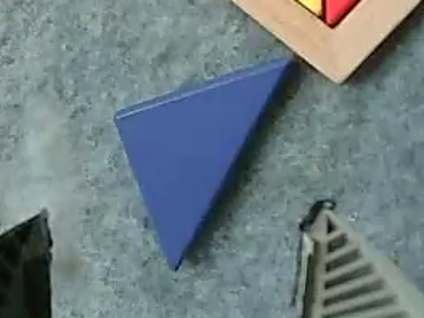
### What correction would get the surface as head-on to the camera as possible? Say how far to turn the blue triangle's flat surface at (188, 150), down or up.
turn it 14° up

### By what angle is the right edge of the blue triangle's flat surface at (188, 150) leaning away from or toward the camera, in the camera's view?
7° toward

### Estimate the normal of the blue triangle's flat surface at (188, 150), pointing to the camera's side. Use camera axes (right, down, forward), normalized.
x=-0.09, y=0.25, z=-0.96

